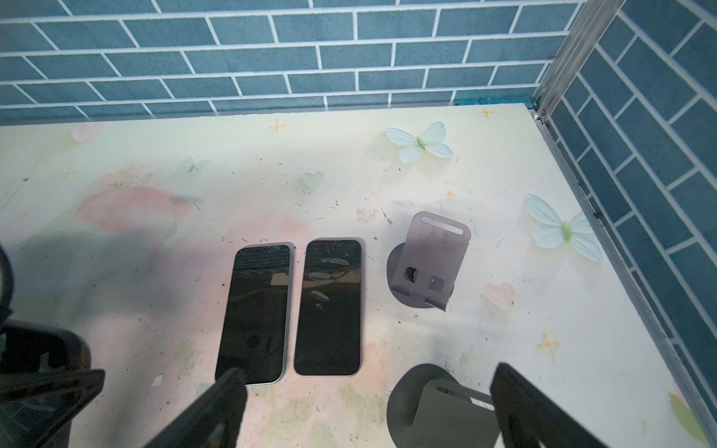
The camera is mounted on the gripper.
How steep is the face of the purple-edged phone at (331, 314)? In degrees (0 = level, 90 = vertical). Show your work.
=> Normal (right, down, forward): x=-0.06, y=-0.51, z=-0.86
Up: x=-0.02, y=-0.53, z=-0.85
Result: 2°
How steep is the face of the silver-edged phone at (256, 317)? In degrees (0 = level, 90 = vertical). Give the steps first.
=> Normal (right, down, forward): x=-0.02, y=-0.51, z=-0.86
Up: x=-0.02, y=-0.53, z=-0.85
Result: 1°
